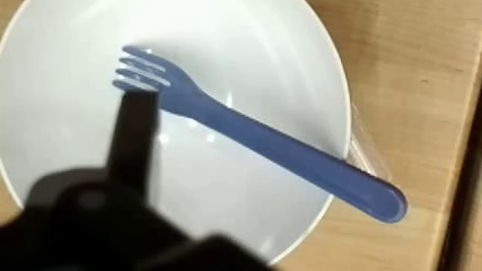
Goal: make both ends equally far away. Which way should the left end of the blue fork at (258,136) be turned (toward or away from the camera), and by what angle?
turn it 28 degrees toward the camera
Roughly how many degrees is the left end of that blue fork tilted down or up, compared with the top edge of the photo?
29 degrees up
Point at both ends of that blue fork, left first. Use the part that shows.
(117,58) and (404,216)
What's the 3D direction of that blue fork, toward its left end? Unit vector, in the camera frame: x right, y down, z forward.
(-0.77, -0.43, 0.47)
